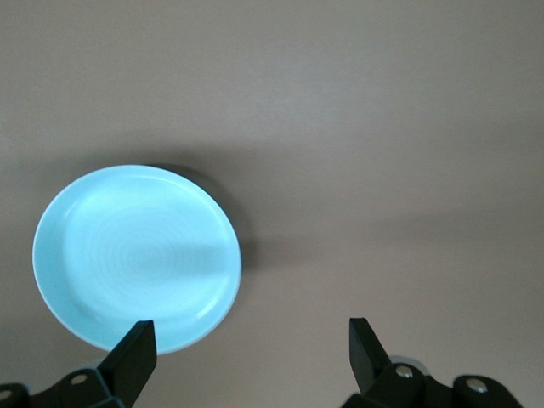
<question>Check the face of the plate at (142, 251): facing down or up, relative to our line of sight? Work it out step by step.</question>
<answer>Normal (right, down, forward): (0.07, 0.20, -0.98)
Result: down</answer>
